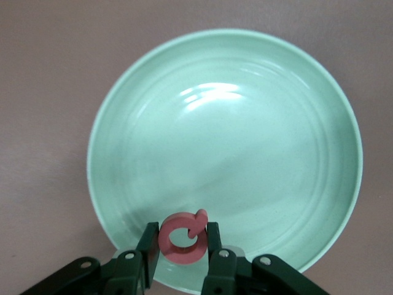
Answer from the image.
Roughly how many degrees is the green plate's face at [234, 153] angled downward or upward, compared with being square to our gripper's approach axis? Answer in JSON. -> {"direction": "down", "degrees": 3}
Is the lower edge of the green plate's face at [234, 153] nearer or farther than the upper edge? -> Farther
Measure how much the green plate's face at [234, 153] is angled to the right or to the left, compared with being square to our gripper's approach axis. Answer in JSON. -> {"direction": "left", "degrees": 1}
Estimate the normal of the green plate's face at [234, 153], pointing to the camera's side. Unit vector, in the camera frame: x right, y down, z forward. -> (-0.02, 0.16, -0.99)
